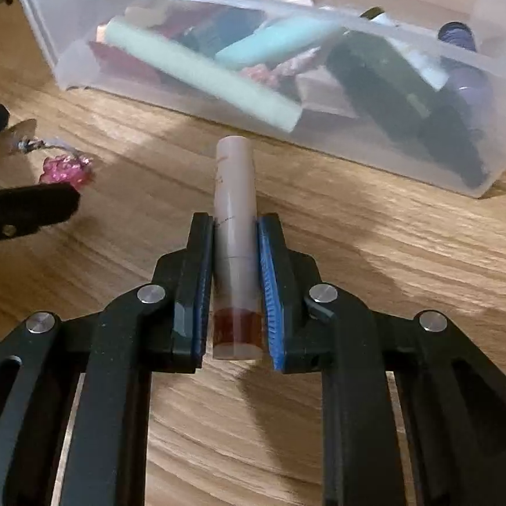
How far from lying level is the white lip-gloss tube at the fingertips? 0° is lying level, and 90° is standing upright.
3°

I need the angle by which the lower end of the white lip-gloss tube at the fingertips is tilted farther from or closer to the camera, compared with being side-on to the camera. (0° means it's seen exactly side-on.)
closer by 30°

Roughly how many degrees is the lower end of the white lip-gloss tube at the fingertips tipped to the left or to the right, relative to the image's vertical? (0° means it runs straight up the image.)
right by 2°

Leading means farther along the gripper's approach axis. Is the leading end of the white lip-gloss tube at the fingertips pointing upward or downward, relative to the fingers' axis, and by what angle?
up by 30°

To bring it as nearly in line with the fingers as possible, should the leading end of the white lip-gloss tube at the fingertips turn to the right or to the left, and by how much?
turn it right by 1°

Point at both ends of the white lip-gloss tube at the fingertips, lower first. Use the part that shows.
(239, 361) and (232, 135)

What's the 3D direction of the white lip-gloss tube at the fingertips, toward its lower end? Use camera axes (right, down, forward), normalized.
x=0.05, y=0.90, z=-0.44

